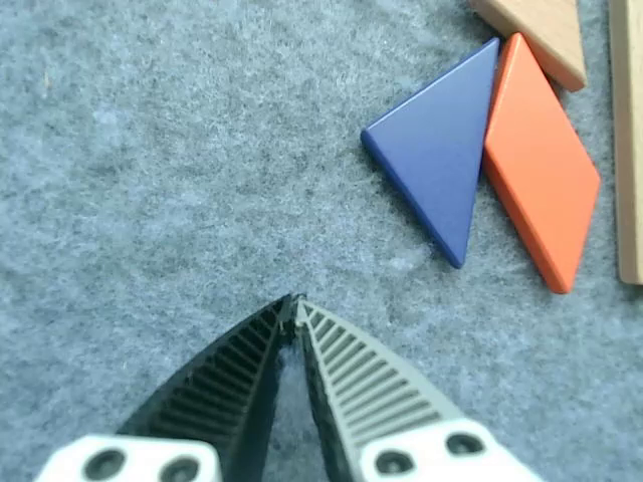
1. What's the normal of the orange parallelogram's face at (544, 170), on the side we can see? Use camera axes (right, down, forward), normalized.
[0.07, -0.03, -1.00]
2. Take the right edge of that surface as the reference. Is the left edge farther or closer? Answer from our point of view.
closer
